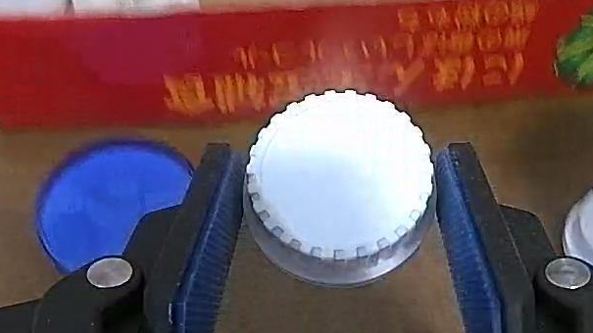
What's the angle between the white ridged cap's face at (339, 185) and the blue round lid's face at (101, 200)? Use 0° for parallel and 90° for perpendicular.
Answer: 11°
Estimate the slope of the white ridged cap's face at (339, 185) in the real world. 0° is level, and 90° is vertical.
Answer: 11°
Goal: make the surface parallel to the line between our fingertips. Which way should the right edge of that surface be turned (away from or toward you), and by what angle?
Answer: 0°
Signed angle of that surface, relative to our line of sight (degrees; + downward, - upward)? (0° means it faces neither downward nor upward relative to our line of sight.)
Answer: -24
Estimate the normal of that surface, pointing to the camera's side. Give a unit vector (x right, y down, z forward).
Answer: x=-0.04, y=-0.44, z=-0.90
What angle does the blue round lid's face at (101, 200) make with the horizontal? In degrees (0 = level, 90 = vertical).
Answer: 1°
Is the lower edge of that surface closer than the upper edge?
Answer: yes
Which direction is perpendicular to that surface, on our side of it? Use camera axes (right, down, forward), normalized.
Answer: x=-0.02, y=-0.60, z=-0.80
